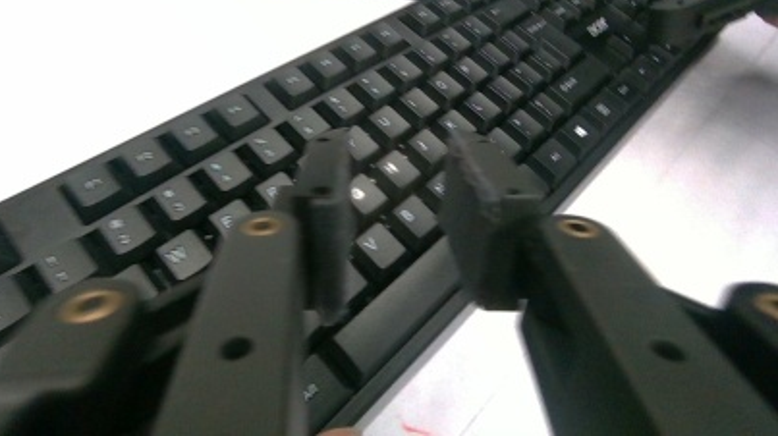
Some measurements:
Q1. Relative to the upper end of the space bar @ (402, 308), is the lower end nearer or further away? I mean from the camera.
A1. Nearer

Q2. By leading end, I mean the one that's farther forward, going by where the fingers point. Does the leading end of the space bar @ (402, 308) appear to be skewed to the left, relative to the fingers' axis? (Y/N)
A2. N

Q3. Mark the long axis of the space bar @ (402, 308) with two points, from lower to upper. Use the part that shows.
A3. (343, 369) and (458, 250)

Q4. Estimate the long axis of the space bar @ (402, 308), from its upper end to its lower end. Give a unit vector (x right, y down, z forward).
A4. x=-0.66, y=0.57, z=-0.48

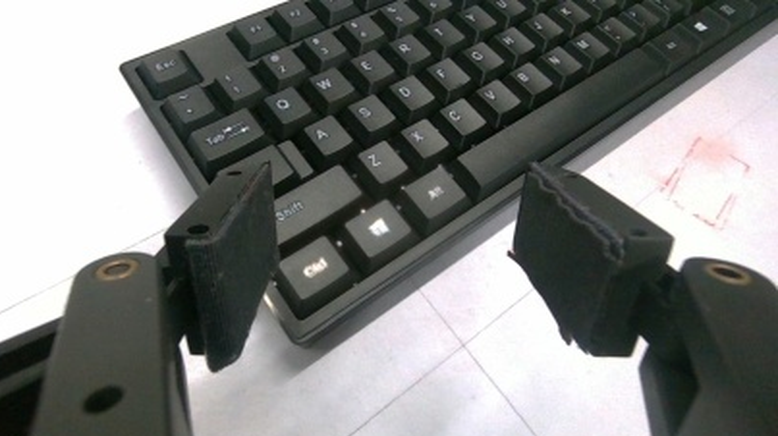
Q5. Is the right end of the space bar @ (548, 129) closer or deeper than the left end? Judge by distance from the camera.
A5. Deeper

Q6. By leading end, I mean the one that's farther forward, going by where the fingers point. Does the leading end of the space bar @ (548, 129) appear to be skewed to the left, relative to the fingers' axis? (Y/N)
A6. N

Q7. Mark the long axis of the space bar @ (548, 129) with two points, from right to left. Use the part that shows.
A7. (658, 60) and (459, 184)

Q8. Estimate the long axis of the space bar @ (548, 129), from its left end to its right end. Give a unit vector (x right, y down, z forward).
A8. x=0.79, y=-0.48, z=0.38

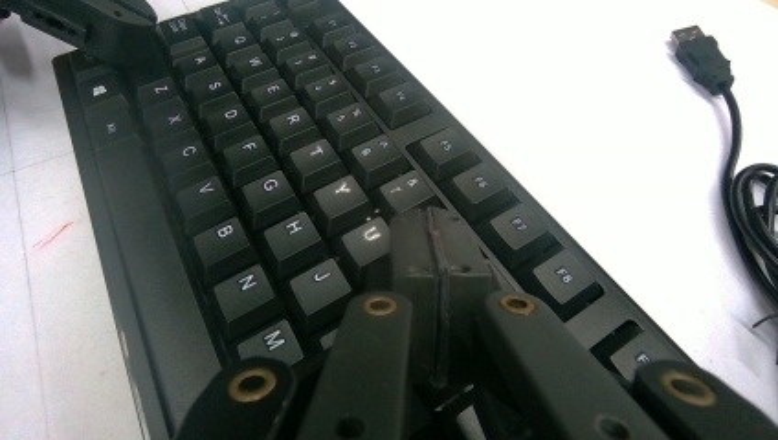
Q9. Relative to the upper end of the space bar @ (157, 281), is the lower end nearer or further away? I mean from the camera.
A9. Nearer

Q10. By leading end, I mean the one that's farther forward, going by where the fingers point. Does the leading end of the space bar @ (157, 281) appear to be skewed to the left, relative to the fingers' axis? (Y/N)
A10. Y

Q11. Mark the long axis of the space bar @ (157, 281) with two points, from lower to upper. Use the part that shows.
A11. (202, 418) and (113, 143)

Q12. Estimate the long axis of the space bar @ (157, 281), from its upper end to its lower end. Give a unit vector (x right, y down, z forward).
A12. x=0.52, y=0.73, z=-0.45

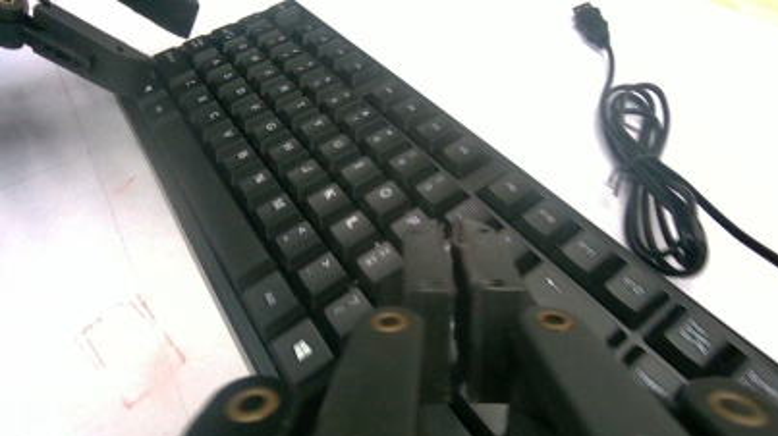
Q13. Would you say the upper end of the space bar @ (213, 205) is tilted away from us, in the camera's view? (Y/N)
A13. Y

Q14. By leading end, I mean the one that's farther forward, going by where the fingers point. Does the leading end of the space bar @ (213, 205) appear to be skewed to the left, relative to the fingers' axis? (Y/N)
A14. Y

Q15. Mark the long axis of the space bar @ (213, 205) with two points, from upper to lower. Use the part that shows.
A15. (165, 121) and (257, 282)

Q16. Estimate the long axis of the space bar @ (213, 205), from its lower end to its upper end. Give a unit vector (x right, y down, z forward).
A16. x=-0.56, y=-0.61, z=0.56

